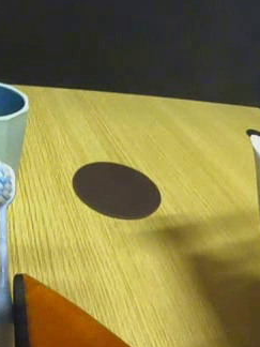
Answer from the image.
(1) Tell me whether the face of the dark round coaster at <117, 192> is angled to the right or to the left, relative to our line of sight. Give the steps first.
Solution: Normal (right, down, forward): x=0.30, y=-0.78, z=-0.55
Result: right
